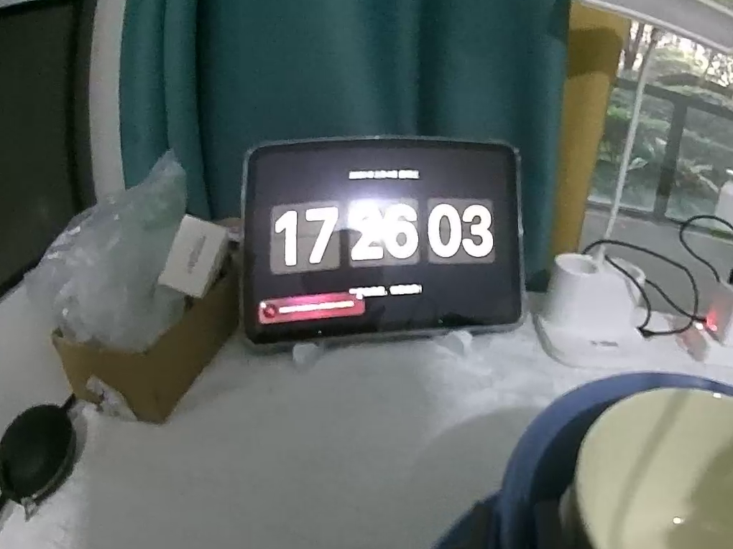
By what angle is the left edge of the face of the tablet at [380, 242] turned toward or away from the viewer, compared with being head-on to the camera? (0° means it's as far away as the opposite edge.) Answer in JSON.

{"direction": "toward", "degrees": 4}

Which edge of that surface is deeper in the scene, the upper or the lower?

the upper edge

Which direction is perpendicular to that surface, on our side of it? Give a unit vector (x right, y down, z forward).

(0.04, -0.12, -0.99)

